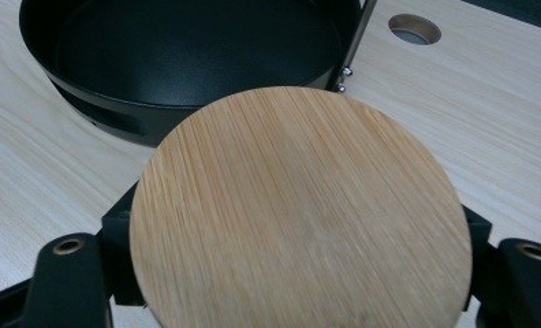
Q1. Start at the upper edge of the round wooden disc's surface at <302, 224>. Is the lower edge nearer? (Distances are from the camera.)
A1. Yes

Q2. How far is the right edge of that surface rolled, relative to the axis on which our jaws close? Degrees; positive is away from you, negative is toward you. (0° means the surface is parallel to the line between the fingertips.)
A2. 0

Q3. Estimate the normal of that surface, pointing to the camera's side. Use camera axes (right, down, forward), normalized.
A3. x=0.06, y=-0.52, z=-0.85

